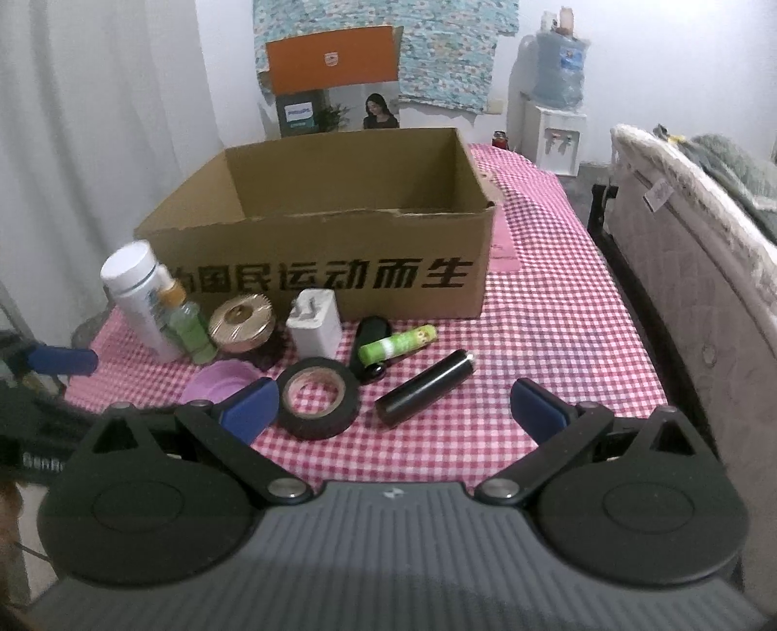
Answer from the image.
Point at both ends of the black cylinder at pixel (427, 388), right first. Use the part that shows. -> (474, 356) and (378, 419)
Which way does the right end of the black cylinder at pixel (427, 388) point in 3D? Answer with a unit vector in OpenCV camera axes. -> (0.83, -0.45, 0.34)
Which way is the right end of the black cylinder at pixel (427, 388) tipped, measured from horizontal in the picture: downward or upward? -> up
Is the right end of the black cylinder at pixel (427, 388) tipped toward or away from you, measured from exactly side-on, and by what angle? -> 20° away
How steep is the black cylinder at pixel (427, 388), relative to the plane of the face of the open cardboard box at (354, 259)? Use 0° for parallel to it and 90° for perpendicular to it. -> 36°
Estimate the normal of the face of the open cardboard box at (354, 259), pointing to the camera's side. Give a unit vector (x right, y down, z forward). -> (-0.04, 0.72, -0.69)
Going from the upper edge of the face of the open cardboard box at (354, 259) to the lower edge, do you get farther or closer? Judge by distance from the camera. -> farther
